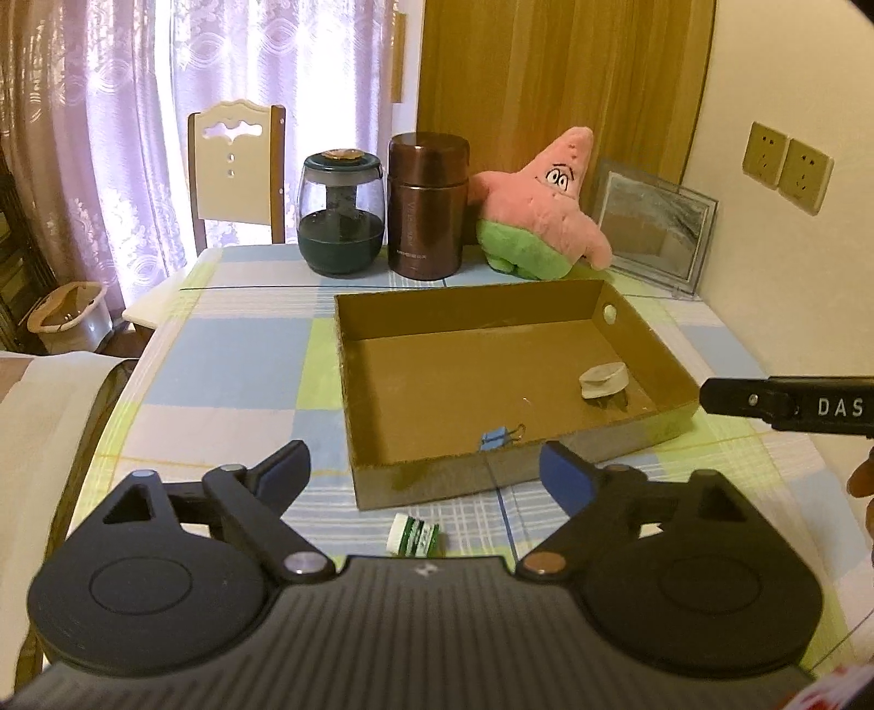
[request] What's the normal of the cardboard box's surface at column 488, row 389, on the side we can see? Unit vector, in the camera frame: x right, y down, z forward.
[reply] x=0.08, y=-0.74, z=-0.67
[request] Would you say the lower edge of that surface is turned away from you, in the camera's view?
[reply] Nope.
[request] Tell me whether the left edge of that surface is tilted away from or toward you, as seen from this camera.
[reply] Toward.
